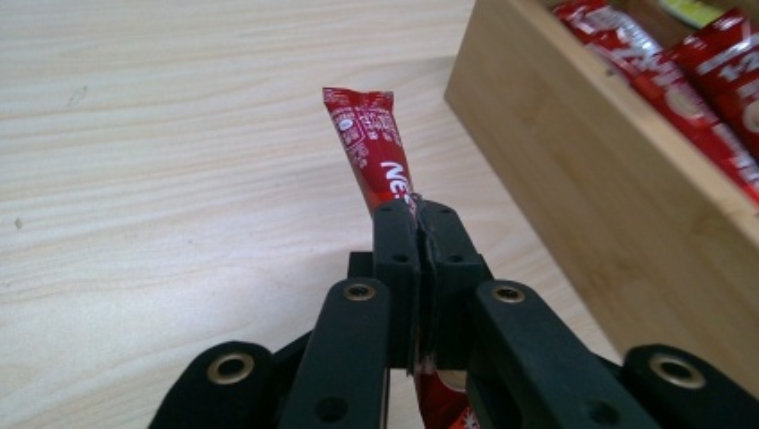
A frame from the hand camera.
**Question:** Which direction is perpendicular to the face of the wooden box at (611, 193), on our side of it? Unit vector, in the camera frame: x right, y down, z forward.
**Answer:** [-0.92, 0.22, -0.32]

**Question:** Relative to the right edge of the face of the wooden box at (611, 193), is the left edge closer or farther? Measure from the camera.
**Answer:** Farther.

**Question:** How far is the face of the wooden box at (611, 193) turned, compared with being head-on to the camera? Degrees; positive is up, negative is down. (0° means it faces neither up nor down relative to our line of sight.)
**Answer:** -14

